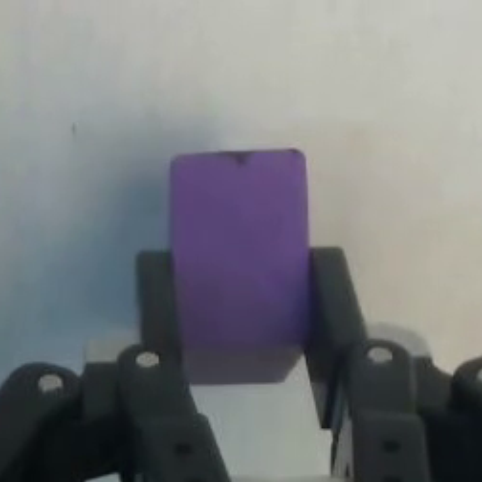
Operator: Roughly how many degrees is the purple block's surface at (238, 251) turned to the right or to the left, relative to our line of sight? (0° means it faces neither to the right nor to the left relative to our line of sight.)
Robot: To the right by 1 degree.
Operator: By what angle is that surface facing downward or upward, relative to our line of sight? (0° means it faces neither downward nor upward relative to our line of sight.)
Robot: Upward by 13 degrees.
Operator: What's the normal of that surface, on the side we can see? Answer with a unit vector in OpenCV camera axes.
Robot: x=0.01, y=-0.23, z=-0.97
